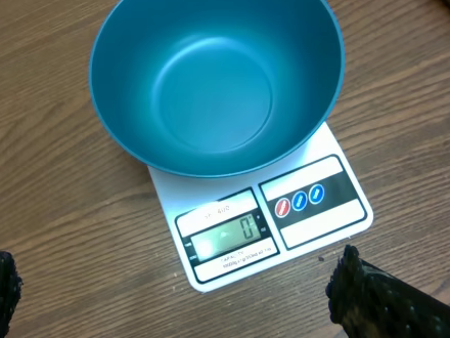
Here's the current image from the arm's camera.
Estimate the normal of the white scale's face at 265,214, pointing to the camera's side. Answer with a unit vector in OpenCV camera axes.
[0.01, -0.18, -0.98]

